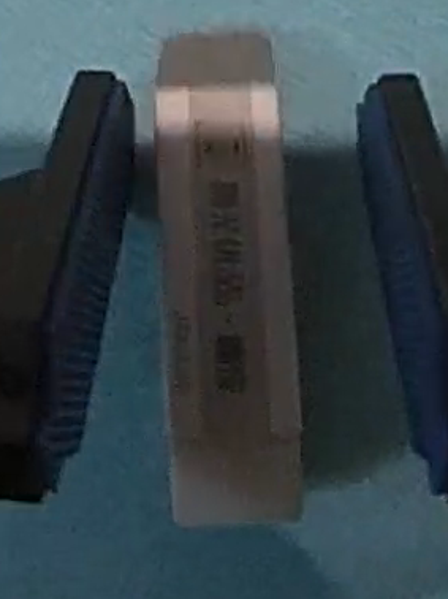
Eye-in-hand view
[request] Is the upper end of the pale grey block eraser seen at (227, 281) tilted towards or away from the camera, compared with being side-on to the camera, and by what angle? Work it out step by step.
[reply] Ends: upper (214, 31); lower (242, 527)
Axis, lower to upper (right, down, forward): (-0.05, -1.00, 0.06)
Result: 5 degrees away from the camera
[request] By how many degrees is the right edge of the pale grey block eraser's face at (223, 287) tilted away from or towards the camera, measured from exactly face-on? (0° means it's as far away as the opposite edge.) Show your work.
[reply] Normal (right, down, forward): (0.01, -0.06, -1.00)
Result: 1 degree away from the camera
